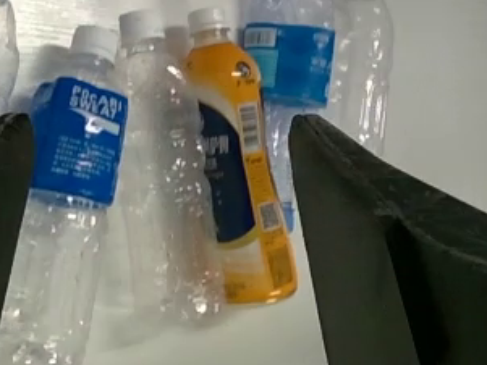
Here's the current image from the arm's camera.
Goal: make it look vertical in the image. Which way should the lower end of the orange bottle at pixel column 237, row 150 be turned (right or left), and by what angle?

Turn it 10° left

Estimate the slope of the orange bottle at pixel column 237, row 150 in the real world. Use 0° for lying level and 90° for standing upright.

2°

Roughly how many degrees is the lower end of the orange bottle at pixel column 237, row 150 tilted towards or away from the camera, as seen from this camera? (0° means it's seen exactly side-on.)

1° away

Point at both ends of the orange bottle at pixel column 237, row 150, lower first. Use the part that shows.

column 265, row 302 and column 211, row 7

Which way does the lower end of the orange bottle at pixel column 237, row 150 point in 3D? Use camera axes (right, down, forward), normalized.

(0.17, 0.98, 0.07)

